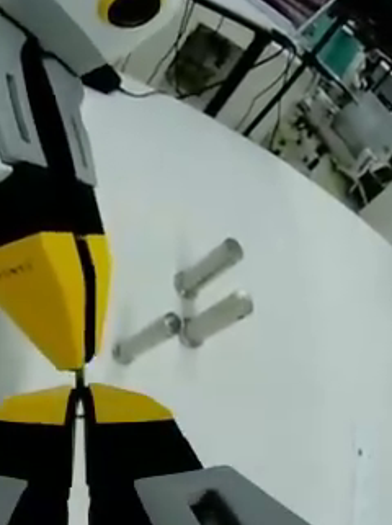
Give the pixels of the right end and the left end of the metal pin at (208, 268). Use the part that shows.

(239, 244) and (176, 291)

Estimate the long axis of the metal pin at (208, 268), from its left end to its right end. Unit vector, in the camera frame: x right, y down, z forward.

[0.61, -0.47, -0.64]

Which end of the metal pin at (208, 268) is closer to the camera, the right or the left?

Right

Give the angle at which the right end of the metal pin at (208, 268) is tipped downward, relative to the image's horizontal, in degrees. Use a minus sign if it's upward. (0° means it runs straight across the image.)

-37

